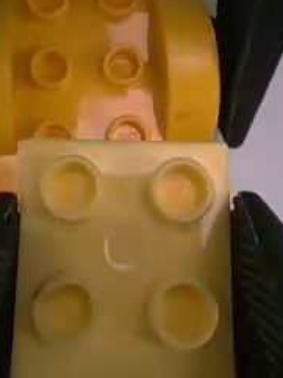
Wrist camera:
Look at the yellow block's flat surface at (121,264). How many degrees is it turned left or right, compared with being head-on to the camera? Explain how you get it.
Normal (right, down, forward): [0.05, -0.11, -0.99]
Result: 1° right

